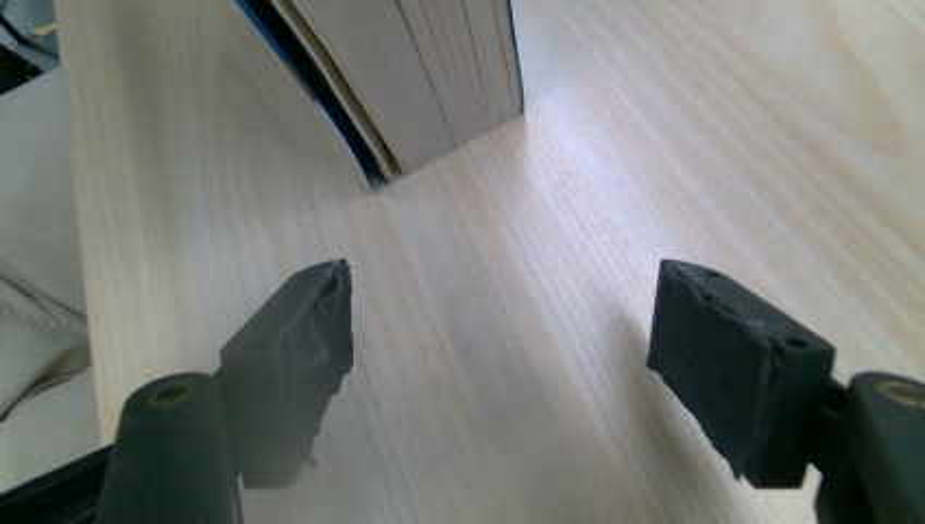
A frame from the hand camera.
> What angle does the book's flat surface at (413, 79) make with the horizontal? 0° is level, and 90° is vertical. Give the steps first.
Normal (right, down, forward): x=0.42, y=0.78, z=-0.46
Up: x=-0.18, y=-0.31, z=-0.93
Result: 83 deg
